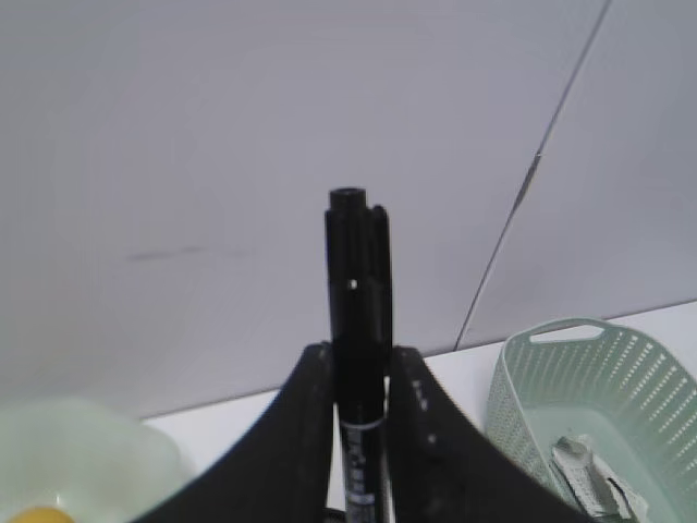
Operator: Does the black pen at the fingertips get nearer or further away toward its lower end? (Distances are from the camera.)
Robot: Further away.
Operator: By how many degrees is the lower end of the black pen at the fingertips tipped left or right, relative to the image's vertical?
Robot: 1 degree right.
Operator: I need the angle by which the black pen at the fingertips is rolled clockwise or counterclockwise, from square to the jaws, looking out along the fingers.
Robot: 1 degree counterclockwise.
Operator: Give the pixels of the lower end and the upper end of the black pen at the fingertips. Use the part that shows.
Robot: <362, 522> and <359, 188>
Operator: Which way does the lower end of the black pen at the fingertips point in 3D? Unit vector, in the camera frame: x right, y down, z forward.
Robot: (0.01, 0.97, 0.23)
